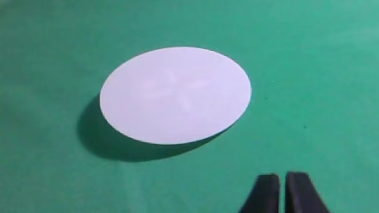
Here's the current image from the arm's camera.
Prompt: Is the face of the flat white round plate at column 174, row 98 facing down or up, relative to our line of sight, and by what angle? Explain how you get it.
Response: Normal (right, down, forward): (-0.11, -0.72, -0.68)
Result: 48° up

